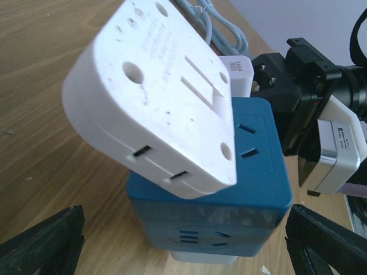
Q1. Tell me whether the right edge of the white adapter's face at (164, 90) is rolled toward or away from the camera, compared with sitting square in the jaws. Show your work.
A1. Normal (right, down, forward): [0.72, -0.39, -0.58]
Line between the fingertips: [1.00, -0.01, 0.00]
Result: Away

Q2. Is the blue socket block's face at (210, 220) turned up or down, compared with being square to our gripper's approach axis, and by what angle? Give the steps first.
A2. Normal (right, down, forward): [-0.08, 0.71, -0.70]
Fingers: [0.00, -0.42, 0.91]
Result: Down by 20 degrees

